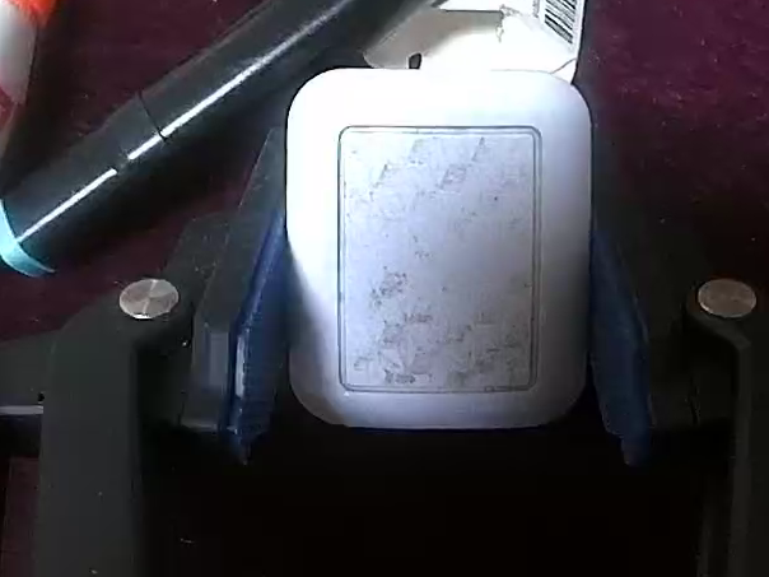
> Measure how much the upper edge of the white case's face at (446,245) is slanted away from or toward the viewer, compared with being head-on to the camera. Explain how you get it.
Normal (right, down, forward): [-0.08, 0.18, -0.98]
Result: 7 degrees toward.
